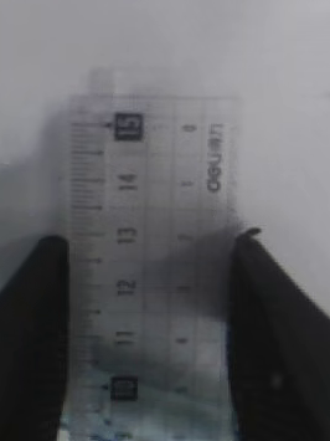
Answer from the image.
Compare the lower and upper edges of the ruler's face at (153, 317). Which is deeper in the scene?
The lower edge.
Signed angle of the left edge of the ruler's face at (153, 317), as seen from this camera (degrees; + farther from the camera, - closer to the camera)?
-7
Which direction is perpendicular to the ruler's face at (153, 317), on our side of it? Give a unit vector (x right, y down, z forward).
[0.13, 0.37, -0.92]
